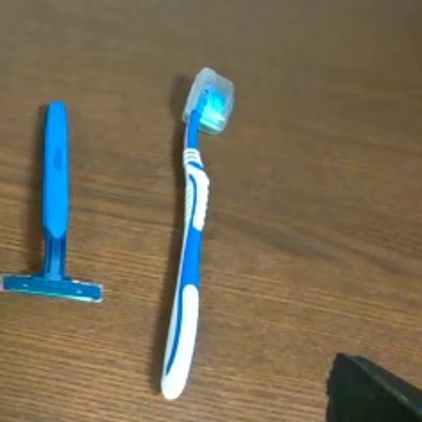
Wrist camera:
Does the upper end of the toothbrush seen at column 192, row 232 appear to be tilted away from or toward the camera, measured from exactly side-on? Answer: Away
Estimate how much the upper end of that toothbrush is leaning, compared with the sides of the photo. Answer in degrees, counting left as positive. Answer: -5
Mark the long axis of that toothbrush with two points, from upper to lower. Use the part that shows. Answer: column 205, row 68 and column 177, row 401
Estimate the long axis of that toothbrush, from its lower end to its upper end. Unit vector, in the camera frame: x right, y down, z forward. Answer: x=0.05, y=-0.77, z=0.63
